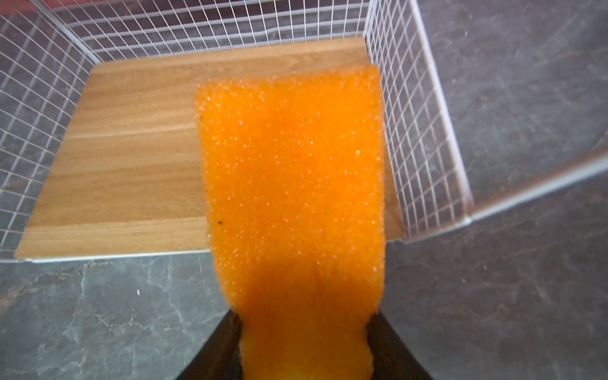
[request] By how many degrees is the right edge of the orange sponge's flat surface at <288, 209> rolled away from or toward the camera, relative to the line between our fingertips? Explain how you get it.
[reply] Normal (right, down, forward): [-0.01, 0.10, -0.99]
Line between the fingertips: [1.00, 0.00, 0.03]
Result: 2 degrees toward.
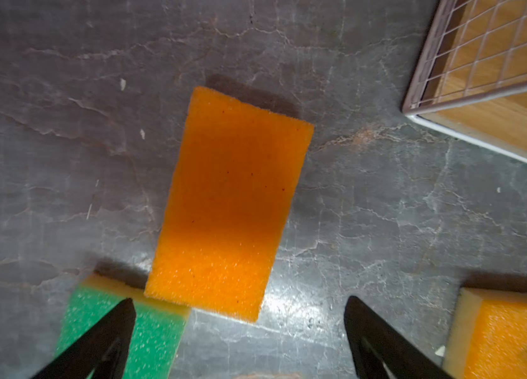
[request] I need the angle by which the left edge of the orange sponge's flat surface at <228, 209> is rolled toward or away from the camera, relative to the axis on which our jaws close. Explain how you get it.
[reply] Normal (right, down, forward): [0.18, 0.14, -0.97]
Line between the fingertips: [0.99, 0.00, 0.12]
Result: 3 degrees toward.
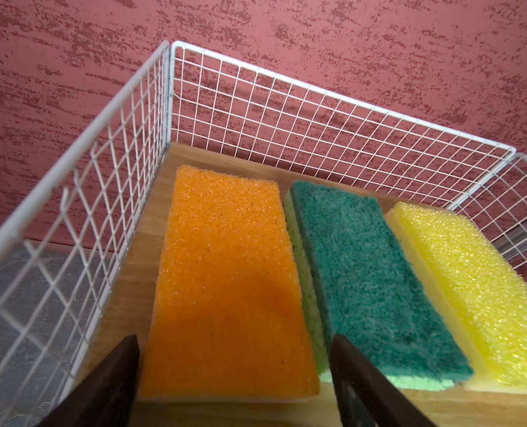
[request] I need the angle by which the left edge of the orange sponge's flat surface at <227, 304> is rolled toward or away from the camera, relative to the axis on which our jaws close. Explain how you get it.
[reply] Normal (right, down, forward): [0.34, -0.66, -0.67]
Line between the fingertips: [0.99, 0.00, 0.13]
Result: 14 degrees toward.
